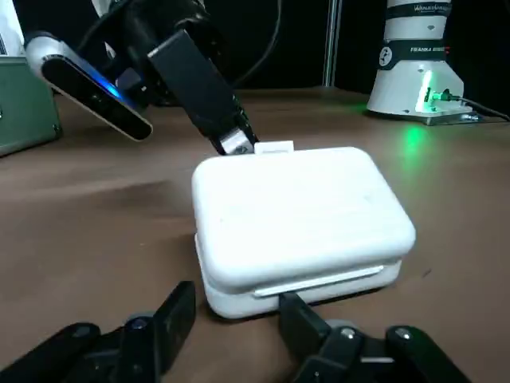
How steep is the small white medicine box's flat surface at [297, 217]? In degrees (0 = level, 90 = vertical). 30°
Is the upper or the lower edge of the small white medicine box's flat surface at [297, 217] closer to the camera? Lower
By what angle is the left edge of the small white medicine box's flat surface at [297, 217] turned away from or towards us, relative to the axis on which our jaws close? 7° towards
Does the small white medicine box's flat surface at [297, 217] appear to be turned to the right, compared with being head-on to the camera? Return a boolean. True
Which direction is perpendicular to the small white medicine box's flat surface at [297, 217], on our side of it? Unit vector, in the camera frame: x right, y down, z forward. x=0.11, y=-0.60, z=-0.79
